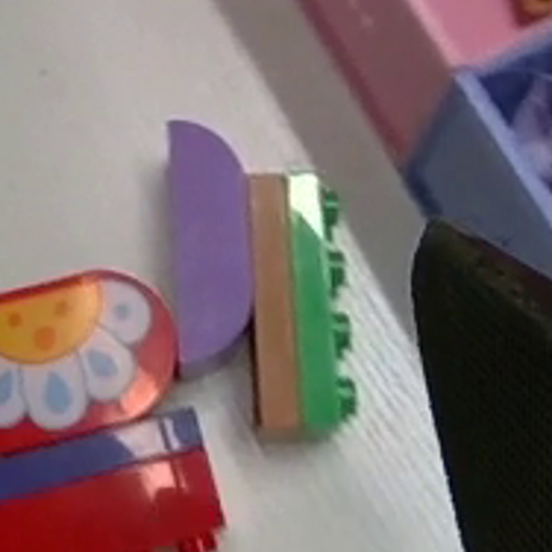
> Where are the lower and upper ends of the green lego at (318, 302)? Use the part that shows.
(328, 435) and (308, 173)
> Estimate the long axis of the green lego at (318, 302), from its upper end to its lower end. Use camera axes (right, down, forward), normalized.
x=0.05, y=0.97, z=-0.23
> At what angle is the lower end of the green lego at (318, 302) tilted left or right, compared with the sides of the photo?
4 degrees right
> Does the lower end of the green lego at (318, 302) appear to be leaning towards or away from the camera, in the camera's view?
towards
